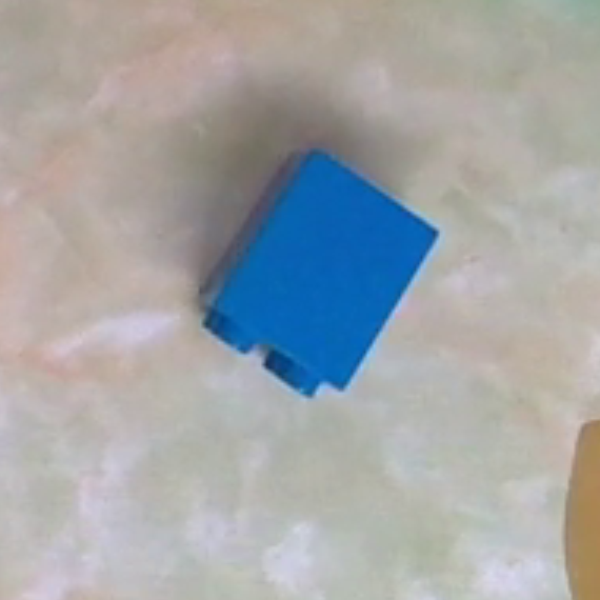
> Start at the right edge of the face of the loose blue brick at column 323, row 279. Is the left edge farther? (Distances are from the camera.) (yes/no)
no
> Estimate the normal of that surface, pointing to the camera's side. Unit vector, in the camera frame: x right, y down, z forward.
[0.16, 0.04, -0.99]
